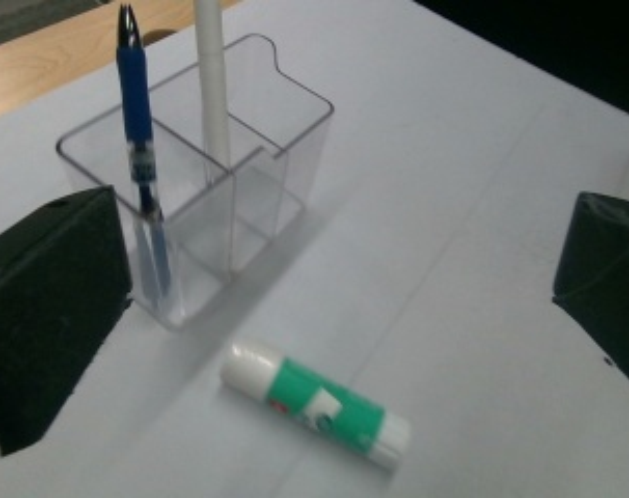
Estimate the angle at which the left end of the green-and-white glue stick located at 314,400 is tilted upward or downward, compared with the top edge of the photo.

up by 27°

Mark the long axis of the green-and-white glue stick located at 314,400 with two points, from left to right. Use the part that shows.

227,355 and 406,447

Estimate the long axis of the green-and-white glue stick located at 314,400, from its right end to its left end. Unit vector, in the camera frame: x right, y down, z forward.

(-0.90, -0.42, 0.11)

